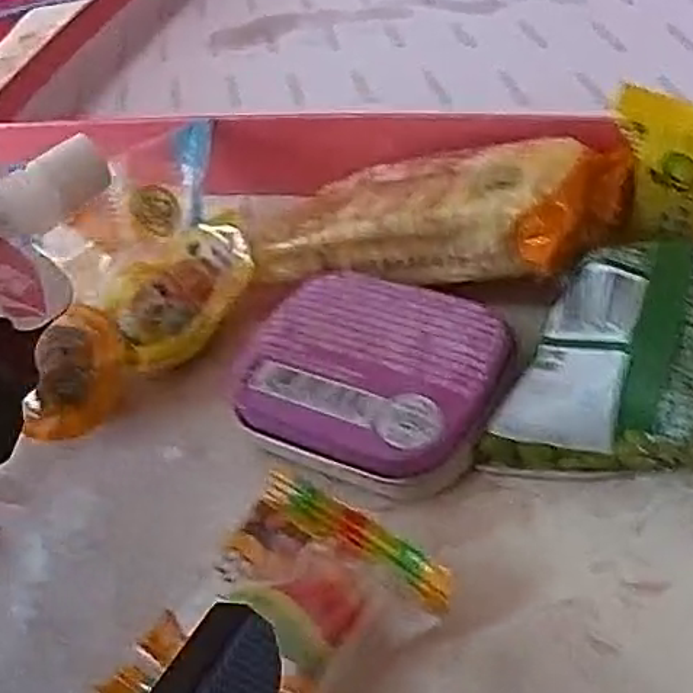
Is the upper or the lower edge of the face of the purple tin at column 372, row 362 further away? upper
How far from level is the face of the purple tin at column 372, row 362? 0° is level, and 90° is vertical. 1 deg
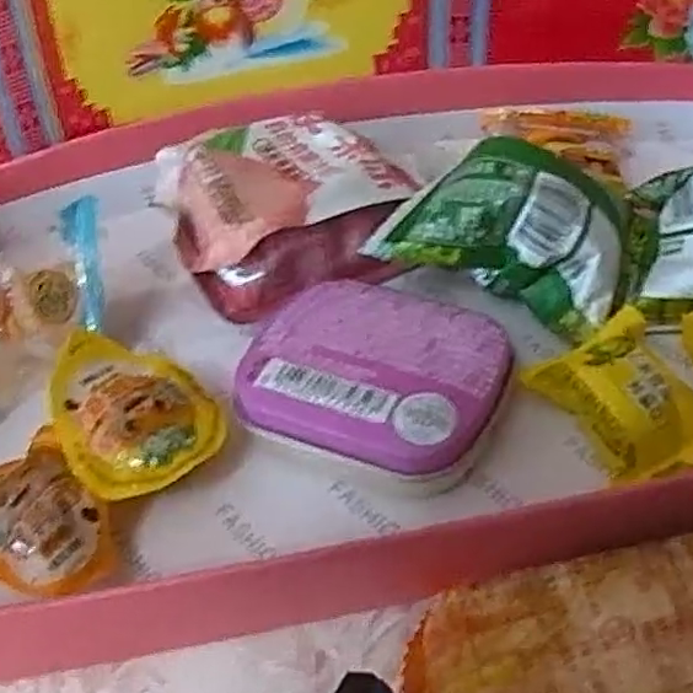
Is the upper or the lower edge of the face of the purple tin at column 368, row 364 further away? upper
